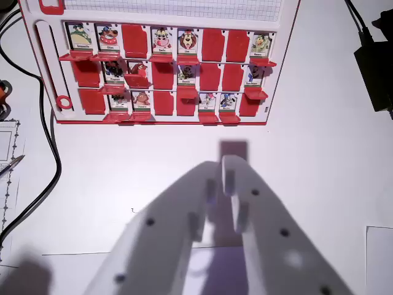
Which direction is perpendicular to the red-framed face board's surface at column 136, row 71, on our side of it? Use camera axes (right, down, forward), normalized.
[0.11, 0.61, -0.78]
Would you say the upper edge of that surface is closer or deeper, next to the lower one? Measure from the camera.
closer
